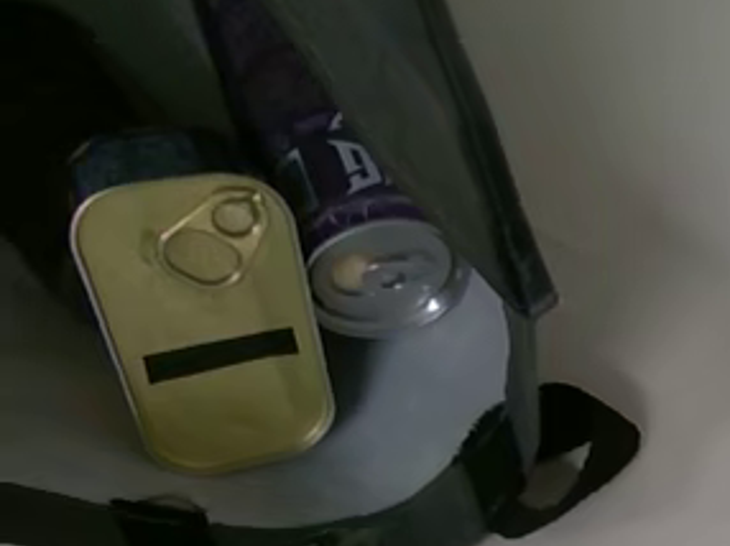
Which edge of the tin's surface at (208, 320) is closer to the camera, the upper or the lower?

the upper edge

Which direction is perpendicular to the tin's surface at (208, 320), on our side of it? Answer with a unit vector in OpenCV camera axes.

(0.20, 0.34, -0.92)

